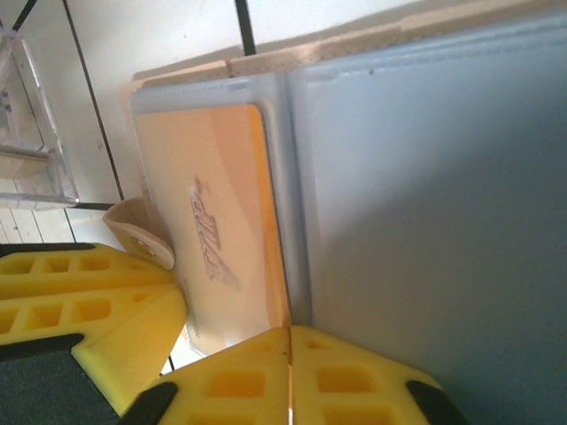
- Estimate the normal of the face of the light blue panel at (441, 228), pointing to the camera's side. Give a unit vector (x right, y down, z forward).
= x=-0.59, y=0.31, z=-0.74
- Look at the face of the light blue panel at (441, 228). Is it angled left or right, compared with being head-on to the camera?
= Left.
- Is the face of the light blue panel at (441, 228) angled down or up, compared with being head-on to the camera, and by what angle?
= Down by 21 degrees.
